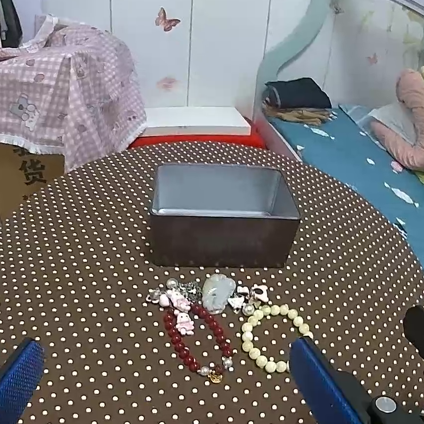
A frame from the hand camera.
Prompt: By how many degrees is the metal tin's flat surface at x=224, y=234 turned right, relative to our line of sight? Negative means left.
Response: 7

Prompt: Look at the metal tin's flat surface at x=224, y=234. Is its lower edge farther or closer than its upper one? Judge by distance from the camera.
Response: Farther.

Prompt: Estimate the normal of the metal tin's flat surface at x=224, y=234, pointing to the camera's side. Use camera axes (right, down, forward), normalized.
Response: [0.06, 0.62, -0.78]

